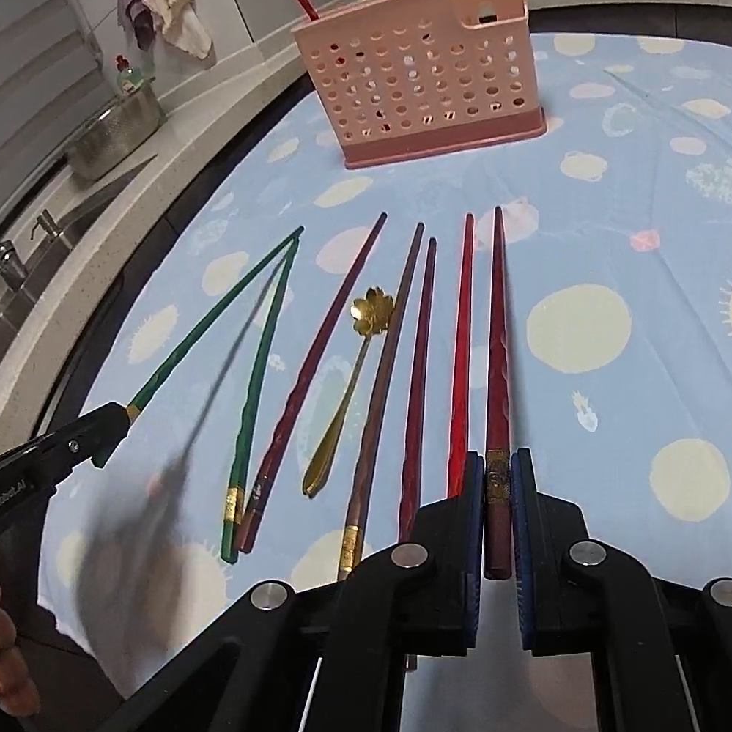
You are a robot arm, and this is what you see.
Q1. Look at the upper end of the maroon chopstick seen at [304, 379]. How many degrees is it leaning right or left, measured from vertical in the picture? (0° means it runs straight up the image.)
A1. 23° right

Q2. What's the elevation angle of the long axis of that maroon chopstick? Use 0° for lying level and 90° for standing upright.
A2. 0°

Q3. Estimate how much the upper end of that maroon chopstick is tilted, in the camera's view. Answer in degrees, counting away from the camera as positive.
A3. 28

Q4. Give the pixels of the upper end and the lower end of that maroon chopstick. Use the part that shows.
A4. [385, 212] and [241, 551]

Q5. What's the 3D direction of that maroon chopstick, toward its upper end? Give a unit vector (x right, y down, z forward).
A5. x=0.32, y=-0.83, z=0.47

